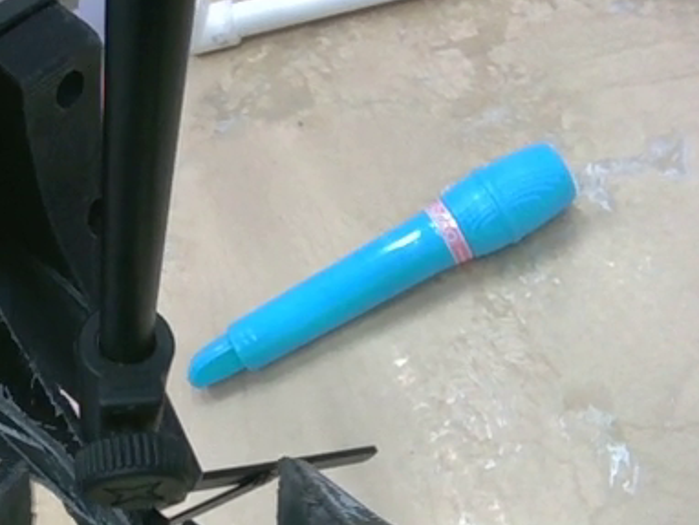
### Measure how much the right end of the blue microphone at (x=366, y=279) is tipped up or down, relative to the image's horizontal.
Up by 29 degrees.

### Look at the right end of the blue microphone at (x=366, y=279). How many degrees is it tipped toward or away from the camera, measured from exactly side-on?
Toward the camera by 2 degrees.

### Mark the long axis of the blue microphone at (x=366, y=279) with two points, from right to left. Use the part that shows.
(x=567, y=168) and (x=188, y=377)

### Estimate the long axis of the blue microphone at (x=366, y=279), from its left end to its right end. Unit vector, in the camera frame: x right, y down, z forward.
(0.87, -0.49, -0.05)

